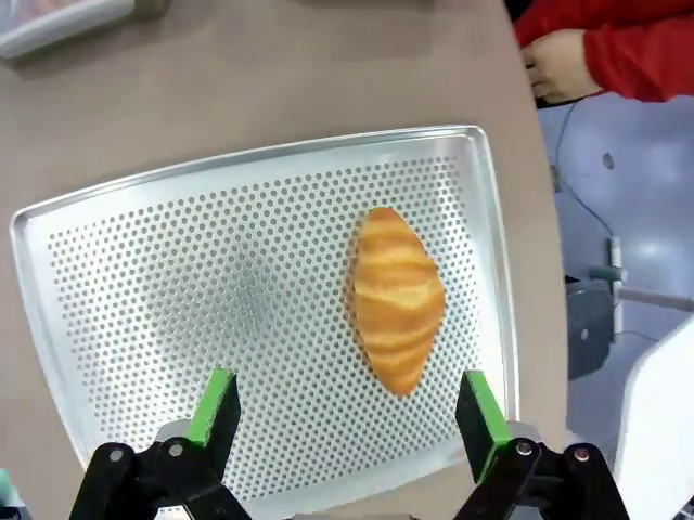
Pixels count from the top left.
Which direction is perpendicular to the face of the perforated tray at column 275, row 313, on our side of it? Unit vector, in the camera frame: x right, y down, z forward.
(0.25, 0.05, -0.97)
